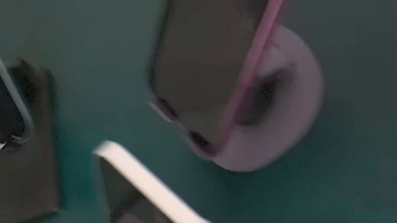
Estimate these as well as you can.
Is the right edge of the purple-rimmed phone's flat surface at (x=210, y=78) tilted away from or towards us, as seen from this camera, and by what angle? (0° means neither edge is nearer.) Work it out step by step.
Normal (right, down, forward): x=-0.68, y=0.14, z=-0.72
Result: 42 degrees towards us
